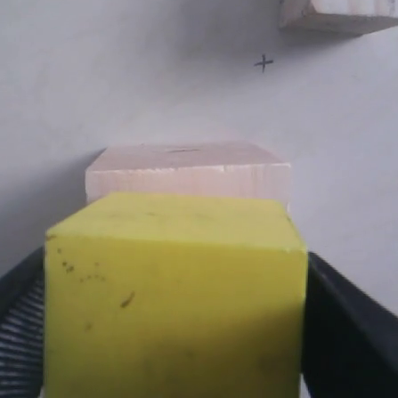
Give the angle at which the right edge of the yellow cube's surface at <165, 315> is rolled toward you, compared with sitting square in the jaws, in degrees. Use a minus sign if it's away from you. 4
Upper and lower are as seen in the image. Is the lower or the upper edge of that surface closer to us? The upper edge
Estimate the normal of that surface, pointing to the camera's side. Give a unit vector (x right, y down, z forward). (-0.01, 0.10, -1.00)
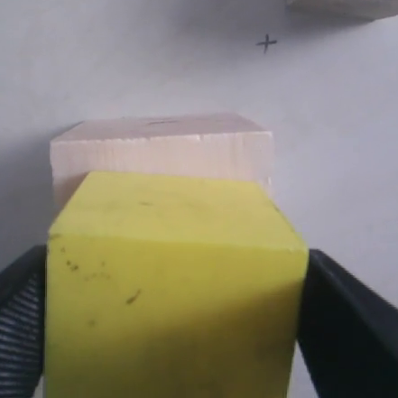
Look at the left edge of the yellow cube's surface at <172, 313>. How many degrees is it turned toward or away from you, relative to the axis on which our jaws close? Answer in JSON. {"direction": "toward", "degrees": 2}
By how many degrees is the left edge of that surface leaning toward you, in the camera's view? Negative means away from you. 2
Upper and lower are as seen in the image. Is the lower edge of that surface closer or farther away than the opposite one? Farther away
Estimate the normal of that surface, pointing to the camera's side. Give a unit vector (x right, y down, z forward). (0.08, 0.25, -0.96)
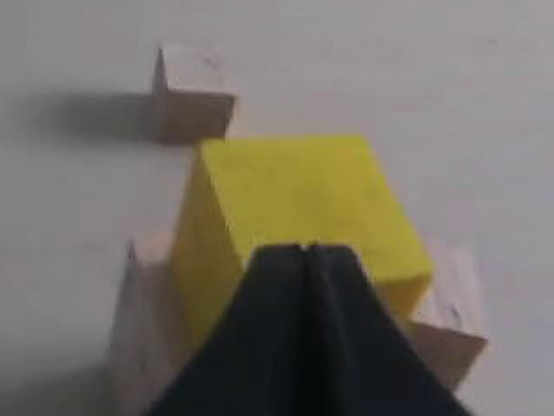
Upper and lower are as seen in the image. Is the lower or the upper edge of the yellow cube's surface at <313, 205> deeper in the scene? The upper edge
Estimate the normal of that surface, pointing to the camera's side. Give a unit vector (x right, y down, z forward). (0.26, -0.63, -0.73)
